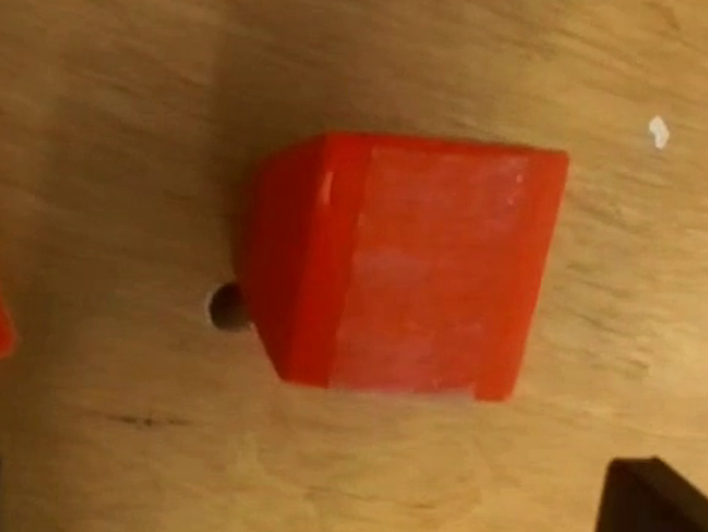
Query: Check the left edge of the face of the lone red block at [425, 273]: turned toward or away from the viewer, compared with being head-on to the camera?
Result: Toward.
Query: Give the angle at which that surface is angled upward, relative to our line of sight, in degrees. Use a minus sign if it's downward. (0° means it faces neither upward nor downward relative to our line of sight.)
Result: -17
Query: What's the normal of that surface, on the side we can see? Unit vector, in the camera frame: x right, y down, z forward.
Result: [0.29, 0.26, -0.92]
